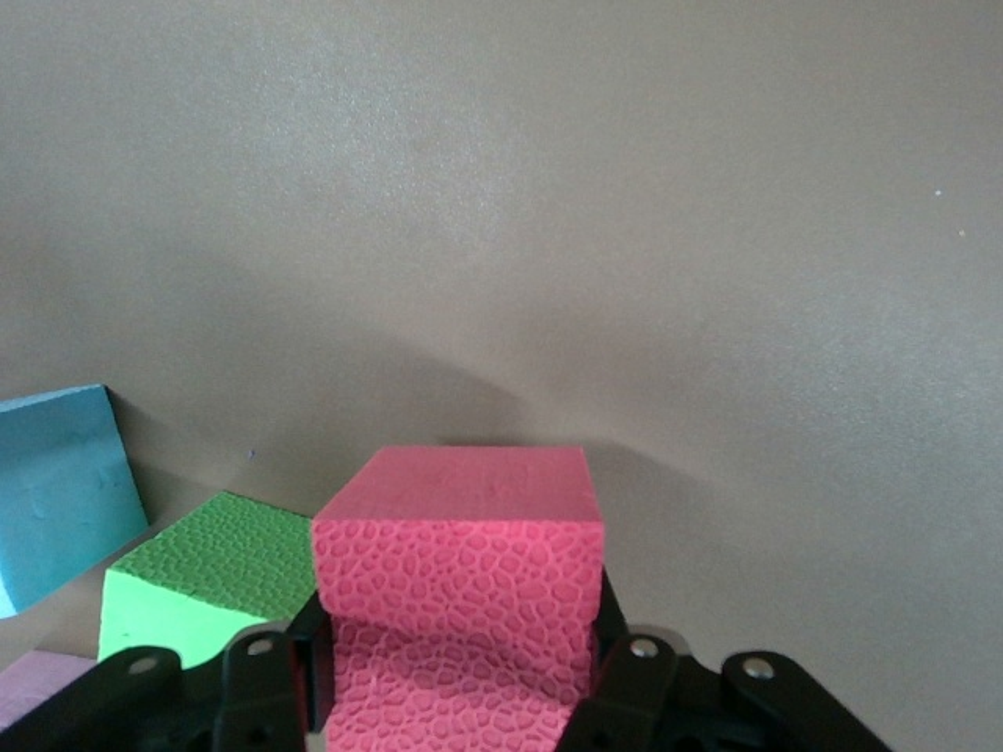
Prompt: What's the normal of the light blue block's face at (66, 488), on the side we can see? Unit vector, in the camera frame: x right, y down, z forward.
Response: [0.97, -0.15, -0.17]

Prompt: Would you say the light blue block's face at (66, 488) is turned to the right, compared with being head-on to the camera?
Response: yep

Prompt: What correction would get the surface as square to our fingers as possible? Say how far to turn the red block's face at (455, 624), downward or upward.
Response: turn it 3° upward

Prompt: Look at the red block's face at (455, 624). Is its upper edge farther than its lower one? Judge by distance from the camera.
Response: nope

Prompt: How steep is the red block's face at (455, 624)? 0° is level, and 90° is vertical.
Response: 6°

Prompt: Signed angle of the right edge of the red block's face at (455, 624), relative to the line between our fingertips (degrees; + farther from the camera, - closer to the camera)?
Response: -1

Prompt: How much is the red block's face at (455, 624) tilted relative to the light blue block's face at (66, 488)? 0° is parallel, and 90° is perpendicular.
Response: 83°

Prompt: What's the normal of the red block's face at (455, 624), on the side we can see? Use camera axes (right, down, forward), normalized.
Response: [-0.03, 0.14, -0.99]

